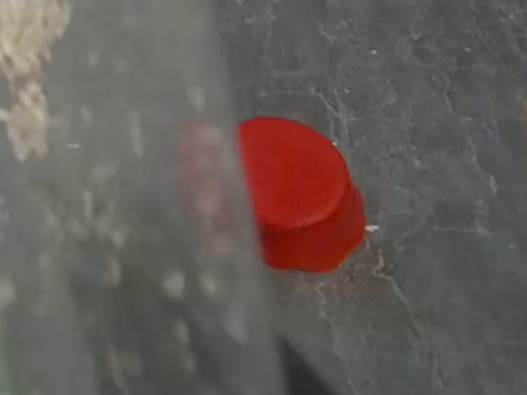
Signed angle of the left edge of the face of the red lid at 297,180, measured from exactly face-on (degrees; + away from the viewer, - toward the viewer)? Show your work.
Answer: Normal (right, down, forward): x=-0.12, y=-0.57, z=-0.81
Result: 7
